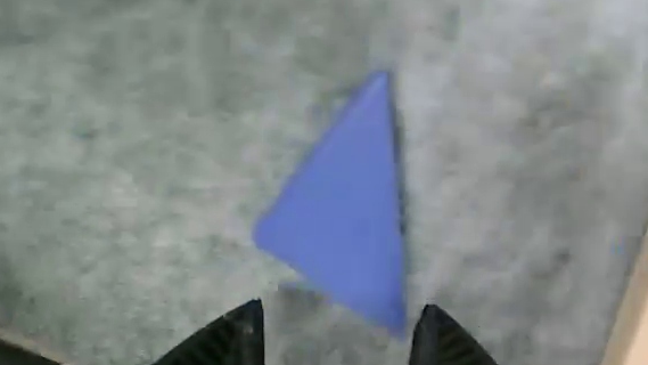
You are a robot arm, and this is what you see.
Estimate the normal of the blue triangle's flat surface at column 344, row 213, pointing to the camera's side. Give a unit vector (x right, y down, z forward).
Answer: [-0.01, 0.34, -0.94]
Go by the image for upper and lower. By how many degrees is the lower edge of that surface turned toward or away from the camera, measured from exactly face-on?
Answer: 23° away from the camera.
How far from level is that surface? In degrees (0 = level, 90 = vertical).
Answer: 5°.
